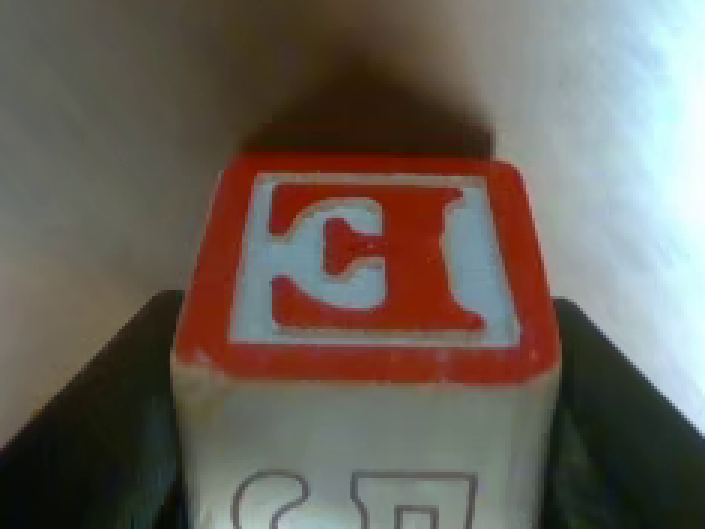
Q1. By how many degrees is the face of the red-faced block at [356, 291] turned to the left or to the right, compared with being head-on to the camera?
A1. to the right by 2°

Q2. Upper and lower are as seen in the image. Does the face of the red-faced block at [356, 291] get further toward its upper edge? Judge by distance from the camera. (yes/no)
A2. yes

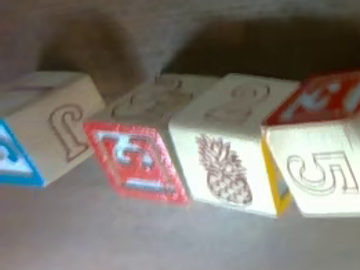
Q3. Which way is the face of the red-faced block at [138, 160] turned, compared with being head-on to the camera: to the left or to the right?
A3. to the left

